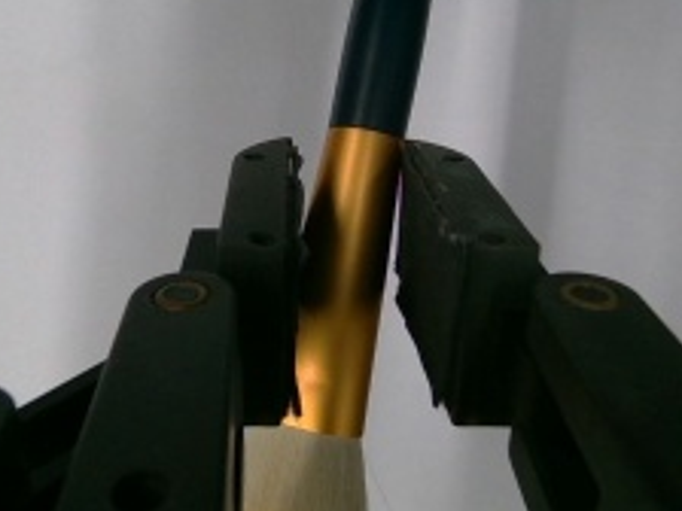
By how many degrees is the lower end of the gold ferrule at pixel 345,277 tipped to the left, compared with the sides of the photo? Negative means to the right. 7
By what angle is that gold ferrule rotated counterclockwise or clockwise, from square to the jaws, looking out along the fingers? clockwise by 8 deg
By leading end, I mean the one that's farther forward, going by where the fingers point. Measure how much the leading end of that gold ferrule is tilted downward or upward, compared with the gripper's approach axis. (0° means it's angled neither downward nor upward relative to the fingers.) upward by 70 deg
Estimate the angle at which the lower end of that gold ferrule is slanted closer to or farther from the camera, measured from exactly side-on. farther from the camera by 5 deg
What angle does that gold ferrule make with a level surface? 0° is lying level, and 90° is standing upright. 6 deg
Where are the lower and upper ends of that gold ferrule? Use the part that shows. 325,432 and 363,129
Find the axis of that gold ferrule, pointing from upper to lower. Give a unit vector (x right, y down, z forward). x=-0.12, y=0.99, z=0.04
